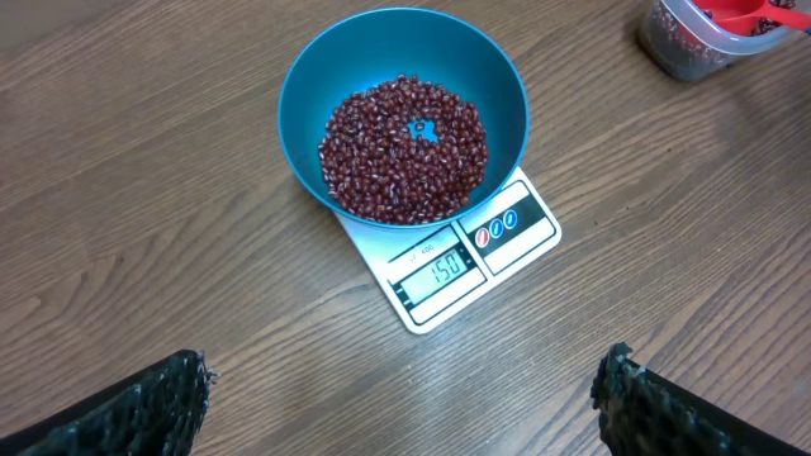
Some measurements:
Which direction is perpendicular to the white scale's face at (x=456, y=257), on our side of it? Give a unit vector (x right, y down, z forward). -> [0.05, -0.20, -0.98]
